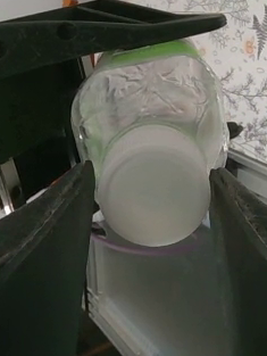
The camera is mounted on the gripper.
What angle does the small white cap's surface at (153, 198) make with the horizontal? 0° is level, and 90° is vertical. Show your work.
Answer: Normal (right, down, forward): (-0.08, 0.35, -0.93)
Up: (-0.82, 0.28, -0.49)
Result: 51°
